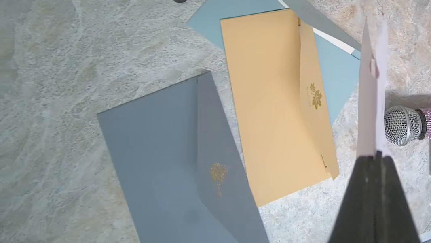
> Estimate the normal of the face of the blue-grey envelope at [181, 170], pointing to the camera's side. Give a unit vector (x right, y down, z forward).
[-0.12, 0.20, -0.97]
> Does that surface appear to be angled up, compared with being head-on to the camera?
No
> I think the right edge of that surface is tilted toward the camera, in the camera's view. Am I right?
Yes
